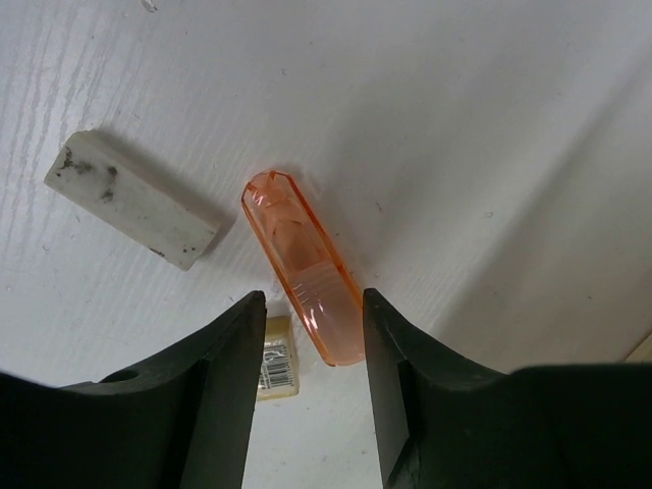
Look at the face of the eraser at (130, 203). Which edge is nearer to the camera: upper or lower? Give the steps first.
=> Normal (right, down, forward): (0.16, 0.34, -0.93)
Result: The upper edge.
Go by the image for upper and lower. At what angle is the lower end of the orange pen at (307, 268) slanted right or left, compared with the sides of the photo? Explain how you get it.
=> Ends: lower (359, 361); upper (256, 175)
Result: 29° right.
